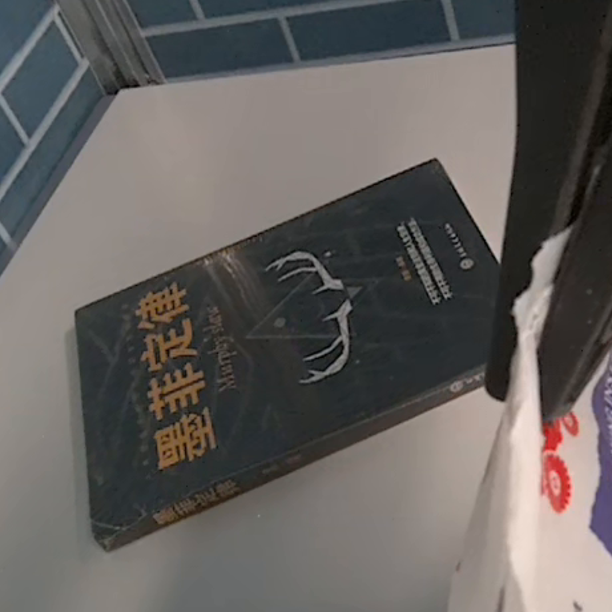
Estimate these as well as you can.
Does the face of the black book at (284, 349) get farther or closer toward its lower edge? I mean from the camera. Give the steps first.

Normal (right, down, forward): [-0.34, -0.68, -0.65]
Result: Closer.

